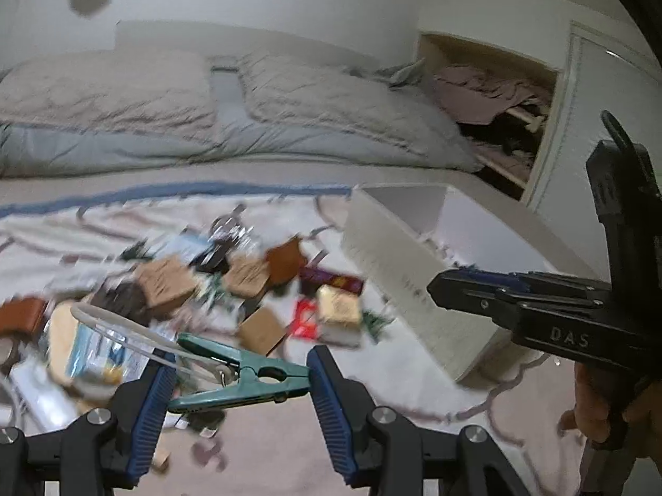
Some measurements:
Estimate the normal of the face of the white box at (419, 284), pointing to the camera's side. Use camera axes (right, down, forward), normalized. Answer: (-0.83, 0.14, -0.54)
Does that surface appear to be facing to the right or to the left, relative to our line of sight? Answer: to the left
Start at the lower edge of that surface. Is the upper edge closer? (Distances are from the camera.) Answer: yes
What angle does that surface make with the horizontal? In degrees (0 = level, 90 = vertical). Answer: 86°
